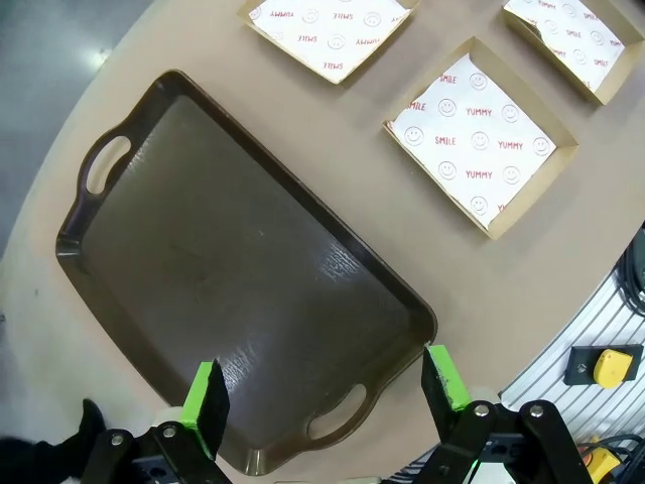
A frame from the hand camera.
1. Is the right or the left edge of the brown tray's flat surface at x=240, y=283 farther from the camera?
left
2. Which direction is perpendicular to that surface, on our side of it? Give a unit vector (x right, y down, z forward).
x=-0.18, y=0.07, z=-0.98
